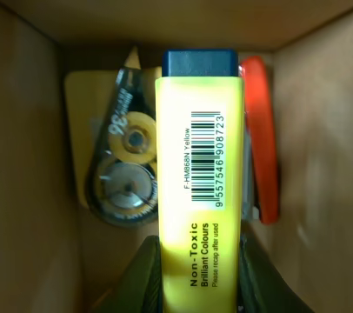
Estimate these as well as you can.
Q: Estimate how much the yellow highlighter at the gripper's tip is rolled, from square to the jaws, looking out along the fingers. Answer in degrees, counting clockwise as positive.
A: -1
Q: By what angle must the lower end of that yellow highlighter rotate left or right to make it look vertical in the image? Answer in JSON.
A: {"turn": "none", "degrees": 0}
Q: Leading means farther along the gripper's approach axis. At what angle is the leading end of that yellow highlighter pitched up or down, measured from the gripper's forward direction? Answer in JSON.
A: {"direction": "up", "degrees": 75}
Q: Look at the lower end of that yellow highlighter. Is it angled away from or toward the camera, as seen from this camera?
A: away
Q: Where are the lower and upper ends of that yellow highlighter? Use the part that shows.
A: 200,312 and 198,50
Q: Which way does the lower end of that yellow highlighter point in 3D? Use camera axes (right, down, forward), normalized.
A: (0.02, 0.99, 0.17)
